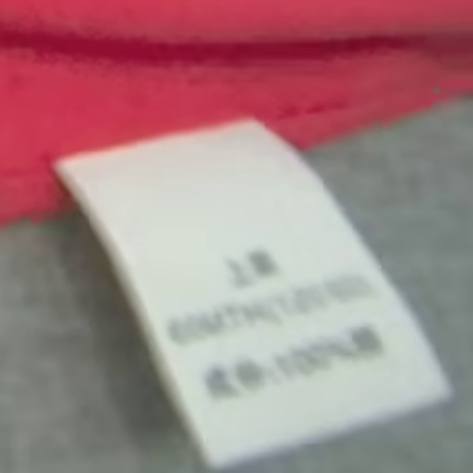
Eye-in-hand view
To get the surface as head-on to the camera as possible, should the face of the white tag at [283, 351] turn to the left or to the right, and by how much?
Turn it left by 21 deg
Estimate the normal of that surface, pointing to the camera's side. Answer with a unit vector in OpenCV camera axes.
x=0.33, y=-0.24, z=-0.91
